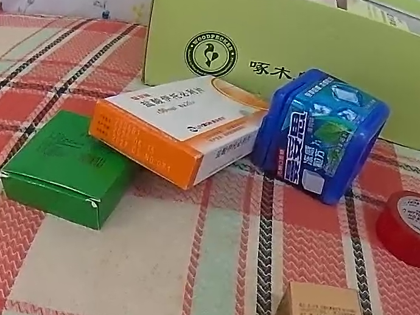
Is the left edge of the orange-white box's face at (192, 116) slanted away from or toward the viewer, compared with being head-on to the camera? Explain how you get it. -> Normal (right, down, forward): (0.31, -0.84, -0.44)
Result: toward
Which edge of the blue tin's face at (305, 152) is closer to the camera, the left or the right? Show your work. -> Normal (right, down, forward): (-0.54, 0.43, -0.72)
Result: right
